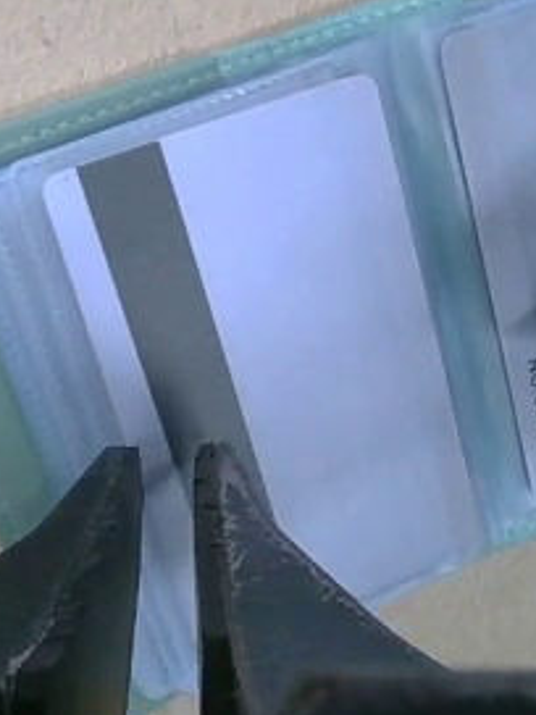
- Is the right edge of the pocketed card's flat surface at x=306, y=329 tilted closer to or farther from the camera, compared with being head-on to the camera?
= farther
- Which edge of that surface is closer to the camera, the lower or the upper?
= upper
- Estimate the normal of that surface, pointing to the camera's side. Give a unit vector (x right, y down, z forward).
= [0.34, 0.27, -0.90]
